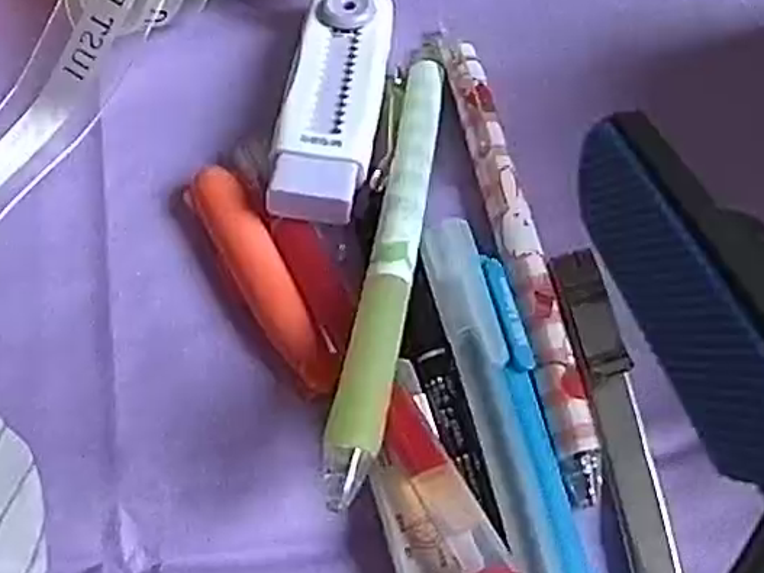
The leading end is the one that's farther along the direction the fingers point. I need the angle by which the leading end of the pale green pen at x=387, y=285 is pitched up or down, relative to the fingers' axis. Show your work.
Ends: upper x=429, y=56; lower x=334, y=509
Axis, lower to upper (right, down, forward): (0.15, -0.81, 0.57)
Fingers: (-0.16, -0.67, 0.72)
Result: up by 14°
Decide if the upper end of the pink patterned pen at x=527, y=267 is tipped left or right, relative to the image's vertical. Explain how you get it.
Ends: upper x=447, y=29; lower x=595, y=503
Result: left
